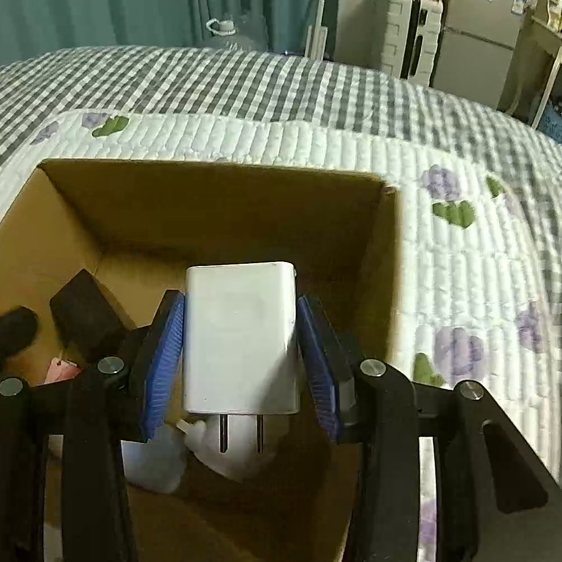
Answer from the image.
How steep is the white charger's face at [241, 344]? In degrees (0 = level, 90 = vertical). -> 14°.
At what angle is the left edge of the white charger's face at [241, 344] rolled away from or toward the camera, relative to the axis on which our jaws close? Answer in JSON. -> {"direction": "away", "degrees": 4}
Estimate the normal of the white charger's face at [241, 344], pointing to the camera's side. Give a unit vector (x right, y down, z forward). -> (0.03, -0.22, -0.97)
